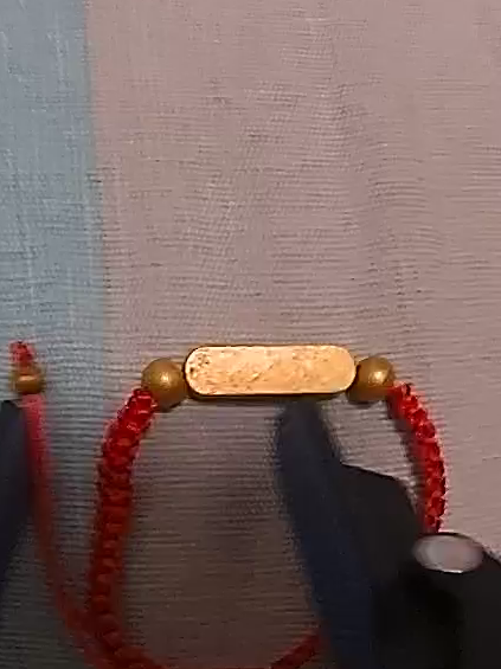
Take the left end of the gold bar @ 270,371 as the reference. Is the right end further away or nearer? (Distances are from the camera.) further away
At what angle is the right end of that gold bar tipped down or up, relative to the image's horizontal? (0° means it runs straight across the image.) up by 3°
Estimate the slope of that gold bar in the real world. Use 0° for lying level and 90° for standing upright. 2°
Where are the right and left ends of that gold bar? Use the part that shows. 354,367 and 185,374
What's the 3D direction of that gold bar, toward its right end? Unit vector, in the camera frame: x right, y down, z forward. [0.99, -0.03, 0.15]
